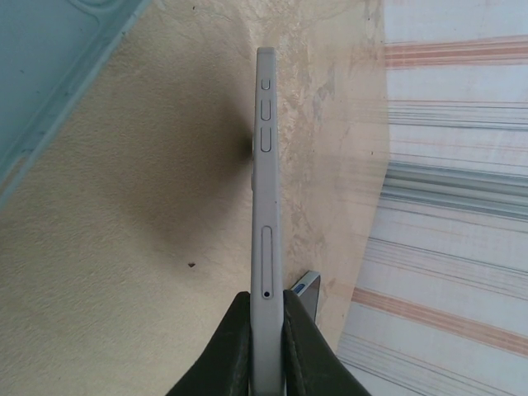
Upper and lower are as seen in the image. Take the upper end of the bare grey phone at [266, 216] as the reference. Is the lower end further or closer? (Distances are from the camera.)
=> Closer
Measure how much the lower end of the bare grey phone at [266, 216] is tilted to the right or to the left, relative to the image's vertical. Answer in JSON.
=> {"direction": "right", "degrees": 1}
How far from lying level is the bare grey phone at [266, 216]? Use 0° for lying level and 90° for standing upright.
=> 23 deg
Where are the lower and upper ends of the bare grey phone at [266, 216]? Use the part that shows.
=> [268, 395] and [265, 48]
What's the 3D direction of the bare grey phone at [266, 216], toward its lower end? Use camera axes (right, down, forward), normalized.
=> (0.00, 0.85, -0.53)
